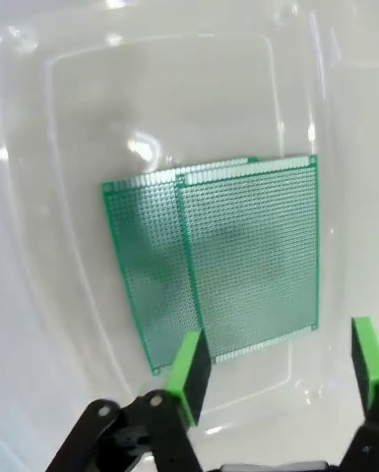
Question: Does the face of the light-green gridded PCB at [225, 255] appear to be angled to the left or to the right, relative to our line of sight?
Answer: right

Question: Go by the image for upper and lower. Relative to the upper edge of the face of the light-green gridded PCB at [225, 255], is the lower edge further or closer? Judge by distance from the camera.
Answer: further

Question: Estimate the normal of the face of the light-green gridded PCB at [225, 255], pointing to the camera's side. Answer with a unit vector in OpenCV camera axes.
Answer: [0.22, 0.32, -0.92]

